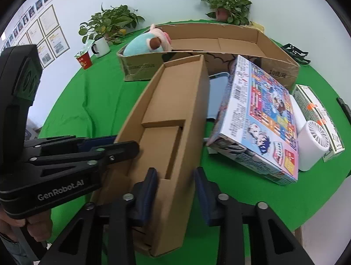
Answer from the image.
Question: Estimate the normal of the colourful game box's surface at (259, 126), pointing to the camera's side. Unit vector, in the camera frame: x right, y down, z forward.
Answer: [0.18, -0.40, -0.90]

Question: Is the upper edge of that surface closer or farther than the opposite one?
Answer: Farther

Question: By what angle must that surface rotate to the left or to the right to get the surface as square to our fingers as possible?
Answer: Turn it left by 13°

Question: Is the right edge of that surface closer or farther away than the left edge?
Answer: Farther away

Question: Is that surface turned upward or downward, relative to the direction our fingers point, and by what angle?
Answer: Up by 38°

